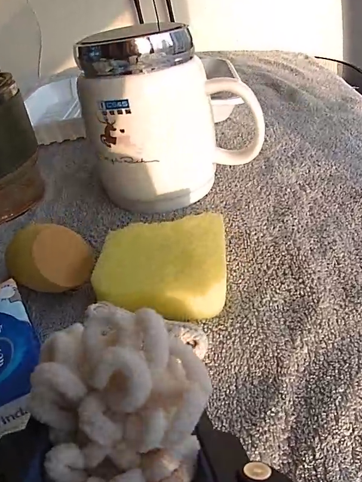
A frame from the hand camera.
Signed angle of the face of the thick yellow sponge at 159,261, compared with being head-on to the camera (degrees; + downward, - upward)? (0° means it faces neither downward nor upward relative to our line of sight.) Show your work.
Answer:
Normal (right, down, forward): [-0.11, -0.74, -0.66]
Result: -45
